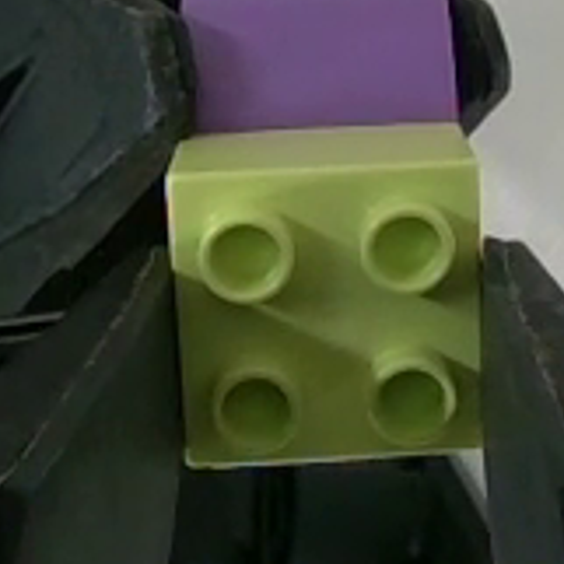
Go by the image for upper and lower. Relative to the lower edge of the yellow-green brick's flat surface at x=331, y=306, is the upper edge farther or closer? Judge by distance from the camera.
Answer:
closer
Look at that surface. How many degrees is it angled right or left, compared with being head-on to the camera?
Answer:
3 degrees right
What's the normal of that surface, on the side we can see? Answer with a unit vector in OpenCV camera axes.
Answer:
[0.01, 0.30, -0.95]
